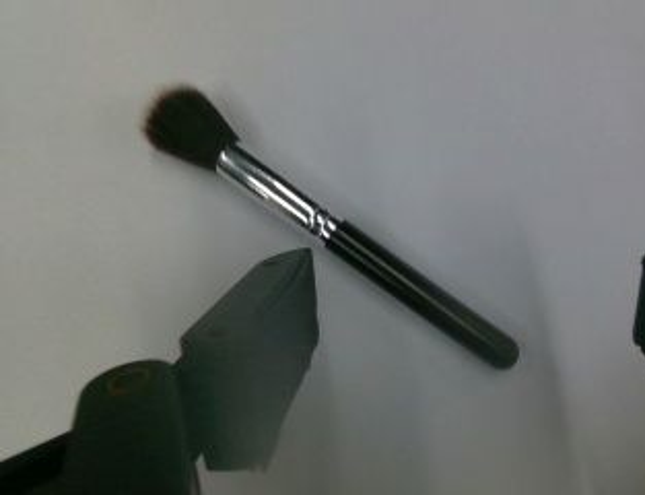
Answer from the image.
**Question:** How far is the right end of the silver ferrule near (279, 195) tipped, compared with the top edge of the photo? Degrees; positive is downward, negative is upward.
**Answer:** 34

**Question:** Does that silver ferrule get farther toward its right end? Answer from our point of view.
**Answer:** no

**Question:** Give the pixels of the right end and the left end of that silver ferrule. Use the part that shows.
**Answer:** (333, 232) and (219, 155)

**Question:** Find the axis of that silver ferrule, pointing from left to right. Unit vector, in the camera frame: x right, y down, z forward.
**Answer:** (0.80, 0.55, -0.24)

